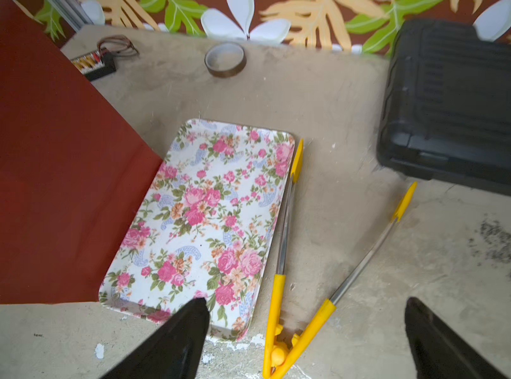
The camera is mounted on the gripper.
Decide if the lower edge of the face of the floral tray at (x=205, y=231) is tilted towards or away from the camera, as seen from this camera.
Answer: Towards
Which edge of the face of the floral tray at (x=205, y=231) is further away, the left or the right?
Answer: Left
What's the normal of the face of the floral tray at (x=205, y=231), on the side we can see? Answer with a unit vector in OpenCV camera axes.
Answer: [-0.23, -0.40, -0.89]
